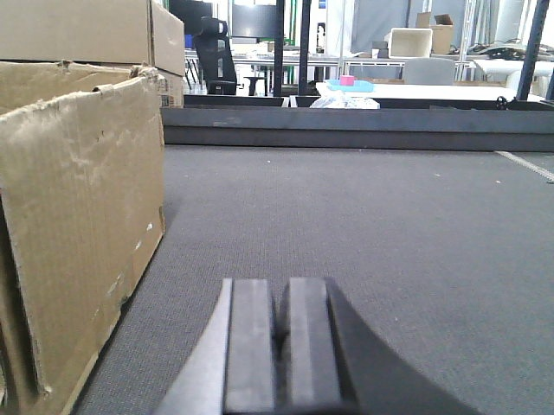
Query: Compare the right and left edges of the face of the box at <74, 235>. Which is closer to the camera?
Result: Left.
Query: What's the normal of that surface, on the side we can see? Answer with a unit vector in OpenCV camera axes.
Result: [1.00, 0.05, 0.04]
